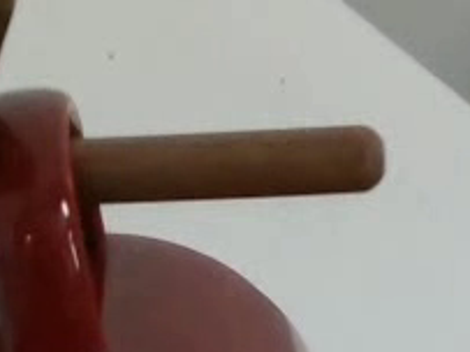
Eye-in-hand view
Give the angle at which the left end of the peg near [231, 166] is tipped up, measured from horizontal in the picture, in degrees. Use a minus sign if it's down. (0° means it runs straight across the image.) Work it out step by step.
Ends: left [77, 170]; right [385, 161]
Result: -2
